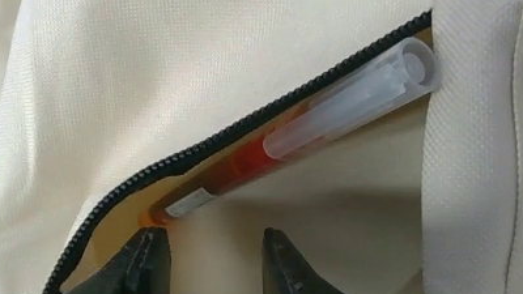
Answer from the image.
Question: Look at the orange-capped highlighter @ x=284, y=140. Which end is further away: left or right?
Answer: the left end

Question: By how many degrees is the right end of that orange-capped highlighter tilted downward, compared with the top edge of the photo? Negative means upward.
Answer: -30

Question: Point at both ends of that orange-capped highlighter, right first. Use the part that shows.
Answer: x=434, y=54 and x=141, y=222

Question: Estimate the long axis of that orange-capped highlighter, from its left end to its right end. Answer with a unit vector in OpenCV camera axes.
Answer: x=0.66, y=-0.39, z=-0.64

